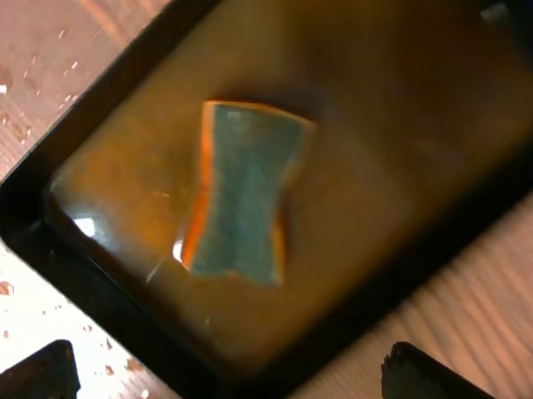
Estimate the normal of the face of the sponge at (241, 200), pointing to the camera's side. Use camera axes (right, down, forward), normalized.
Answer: [0.12, 0.28, -0.95]
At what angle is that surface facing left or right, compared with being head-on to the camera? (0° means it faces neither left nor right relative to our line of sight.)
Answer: Right by 4°
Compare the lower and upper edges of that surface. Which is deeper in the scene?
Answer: The lower edge
